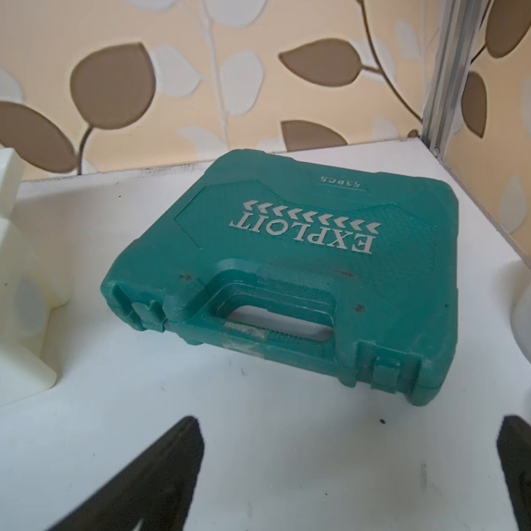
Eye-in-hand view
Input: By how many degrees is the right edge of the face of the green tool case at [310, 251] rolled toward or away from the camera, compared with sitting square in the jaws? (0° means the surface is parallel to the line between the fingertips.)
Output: 1 degree away
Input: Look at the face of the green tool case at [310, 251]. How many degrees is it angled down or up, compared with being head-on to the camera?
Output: 46 degrees up
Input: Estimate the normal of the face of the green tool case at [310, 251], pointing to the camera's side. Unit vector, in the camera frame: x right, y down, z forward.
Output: [-0.15, -0.68, -0.71]
